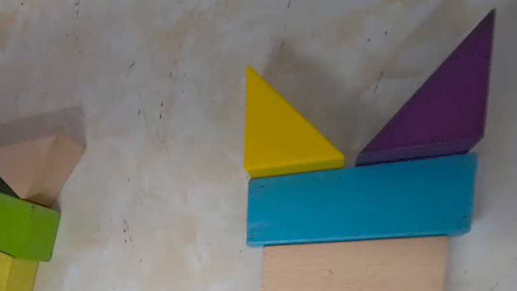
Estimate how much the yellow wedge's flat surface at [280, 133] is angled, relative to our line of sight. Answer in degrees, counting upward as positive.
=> 16
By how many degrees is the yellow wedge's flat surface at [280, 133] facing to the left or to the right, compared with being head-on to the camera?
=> Left by 7 deg.
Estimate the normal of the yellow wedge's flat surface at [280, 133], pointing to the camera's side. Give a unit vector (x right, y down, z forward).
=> [-0.15, -0.26, -0.95]
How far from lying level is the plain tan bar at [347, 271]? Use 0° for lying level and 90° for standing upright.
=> 0 deg.
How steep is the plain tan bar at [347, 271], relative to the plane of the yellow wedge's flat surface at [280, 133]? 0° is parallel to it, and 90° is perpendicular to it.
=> 0 deg.
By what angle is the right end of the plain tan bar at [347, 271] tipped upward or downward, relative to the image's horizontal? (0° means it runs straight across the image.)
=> Up by 3 deg.
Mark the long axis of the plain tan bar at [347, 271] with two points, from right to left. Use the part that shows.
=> [447, 267] and [262, 275]
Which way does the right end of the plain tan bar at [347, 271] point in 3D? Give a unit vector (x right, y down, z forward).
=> [0.99, -0.08, -0.13]
